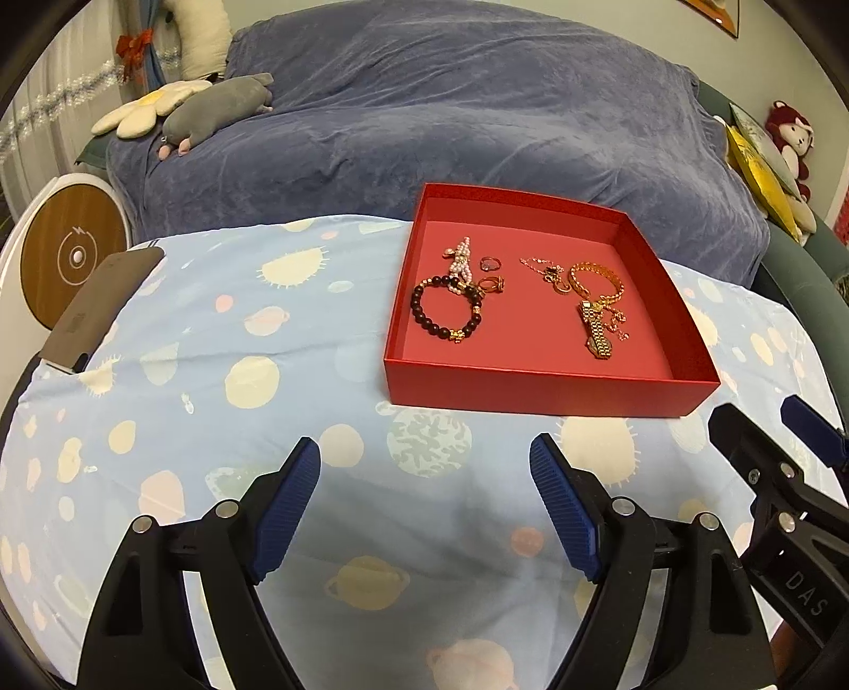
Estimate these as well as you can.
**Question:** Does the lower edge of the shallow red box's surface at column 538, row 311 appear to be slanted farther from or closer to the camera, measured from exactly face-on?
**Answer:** Closer.

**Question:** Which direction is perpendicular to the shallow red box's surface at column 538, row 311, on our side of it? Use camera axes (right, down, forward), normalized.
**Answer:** (0.00, -0.62, -0.79)

